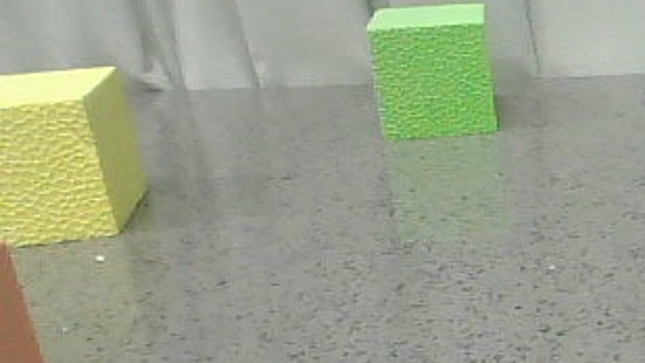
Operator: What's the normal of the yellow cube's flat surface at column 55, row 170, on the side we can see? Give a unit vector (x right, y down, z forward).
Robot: (0.01, 0.32, -0.95)
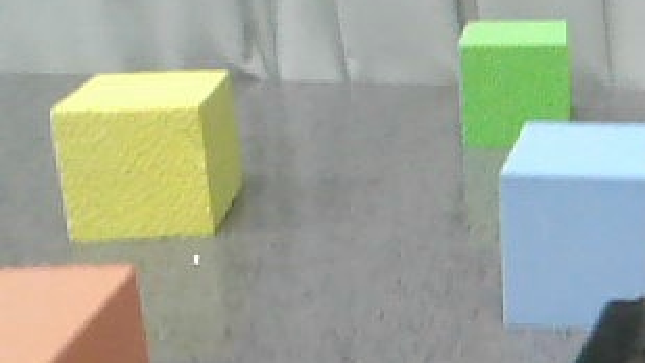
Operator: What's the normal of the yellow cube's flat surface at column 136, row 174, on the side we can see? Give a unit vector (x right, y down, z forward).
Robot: (-0.10, 0.35, -0.93)
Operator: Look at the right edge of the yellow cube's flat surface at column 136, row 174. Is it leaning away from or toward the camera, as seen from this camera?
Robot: Toward
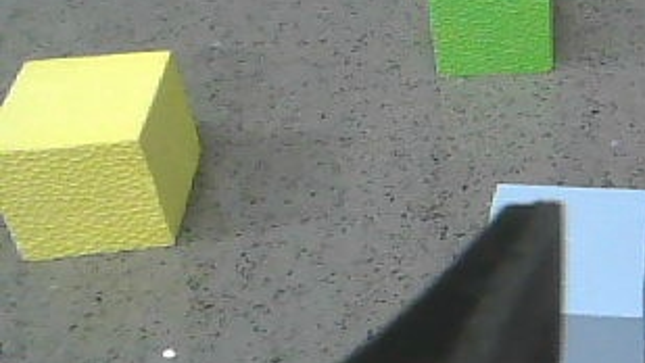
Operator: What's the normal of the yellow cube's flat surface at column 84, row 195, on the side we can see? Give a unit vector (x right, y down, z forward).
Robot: (-0.05, 0.67, -0.74)
